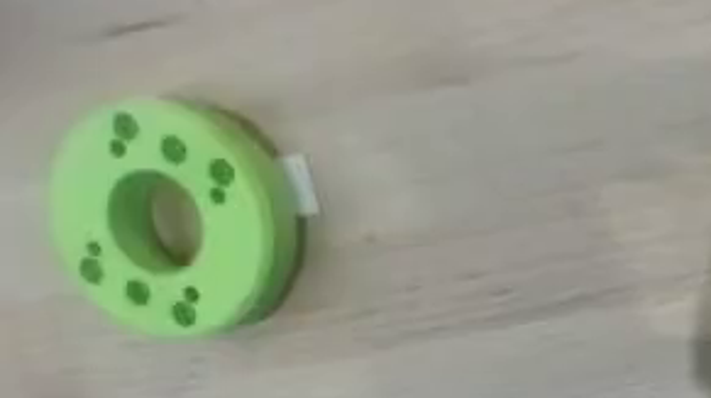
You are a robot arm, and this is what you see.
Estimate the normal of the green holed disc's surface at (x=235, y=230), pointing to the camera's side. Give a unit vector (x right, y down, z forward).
x=-0.52, y=0.04, z=-0.86

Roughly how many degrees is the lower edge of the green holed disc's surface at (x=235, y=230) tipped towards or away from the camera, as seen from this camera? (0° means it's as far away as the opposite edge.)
6° away from the camera.

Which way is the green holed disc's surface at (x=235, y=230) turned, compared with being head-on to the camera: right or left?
Left.

